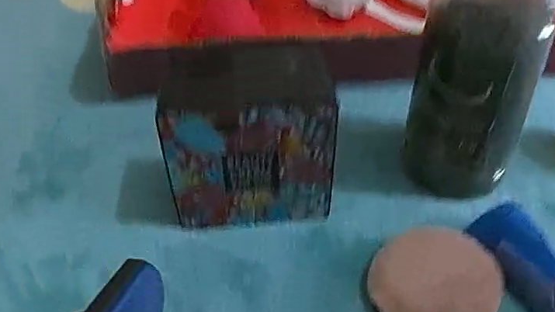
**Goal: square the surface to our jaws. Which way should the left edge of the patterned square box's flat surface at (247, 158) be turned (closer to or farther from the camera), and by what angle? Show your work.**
Normal (right, down, forward): (0.11, 0.66, -0.74)
Line between the fingertips: (0.99, 0.01, -0.15)
Result: turn it farther from the camera by 13 deg

